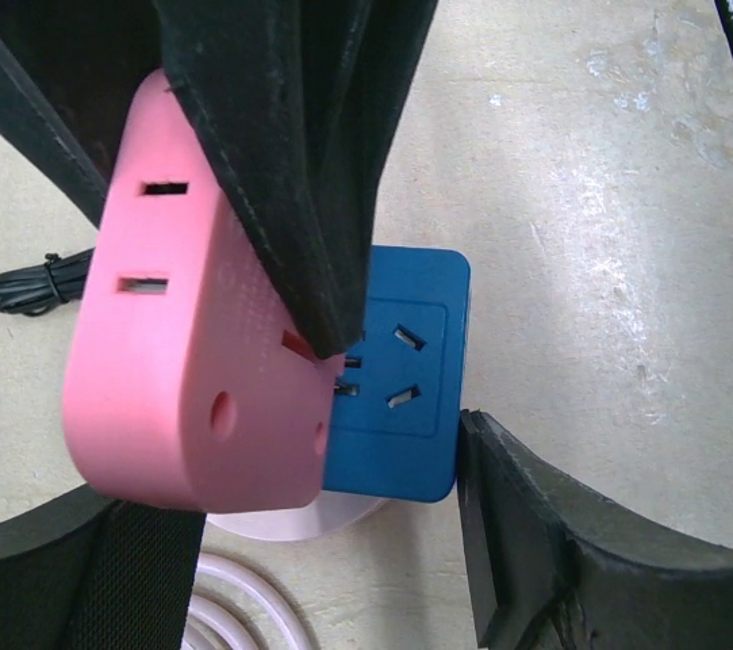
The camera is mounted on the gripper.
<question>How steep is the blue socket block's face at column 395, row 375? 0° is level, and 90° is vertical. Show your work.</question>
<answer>Normal (right, down, forward): x=-0.10, y=-0.18, z=-0.98
Up: x=-0.14, y=-0.24, z=-0.96
Result: 4°</answer>
